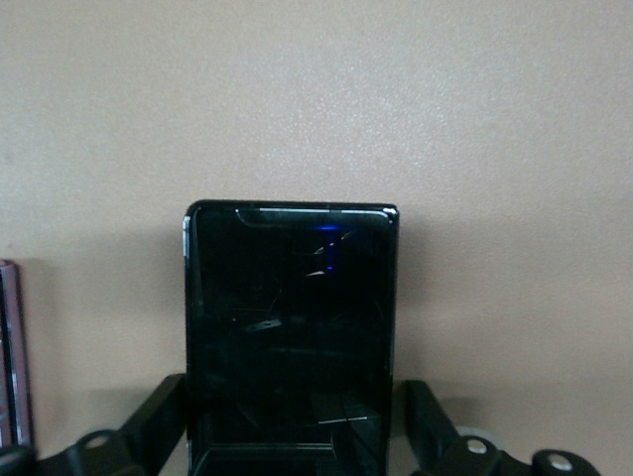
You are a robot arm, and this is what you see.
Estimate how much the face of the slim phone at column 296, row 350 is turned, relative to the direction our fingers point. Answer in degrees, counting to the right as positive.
-1
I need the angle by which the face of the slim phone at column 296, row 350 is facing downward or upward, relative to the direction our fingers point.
Down by 1°
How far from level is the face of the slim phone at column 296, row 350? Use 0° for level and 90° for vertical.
1°
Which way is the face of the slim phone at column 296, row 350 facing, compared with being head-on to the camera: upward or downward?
Down
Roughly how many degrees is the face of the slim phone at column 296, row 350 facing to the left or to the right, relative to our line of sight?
Left by 5°
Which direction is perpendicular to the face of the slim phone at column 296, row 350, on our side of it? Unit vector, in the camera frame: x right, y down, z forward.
[-0.03, 0.09, -1.00]
